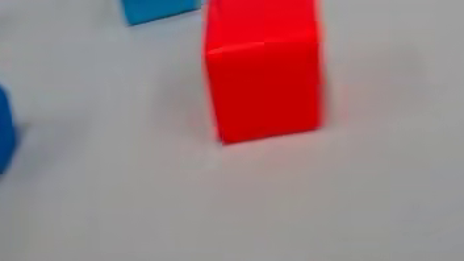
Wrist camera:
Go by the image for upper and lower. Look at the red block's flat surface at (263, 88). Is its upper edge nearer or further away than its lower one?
nearer
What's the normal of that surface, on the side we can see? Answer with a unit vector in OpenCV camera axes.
x=0.02, y=0.55, z=-0.84
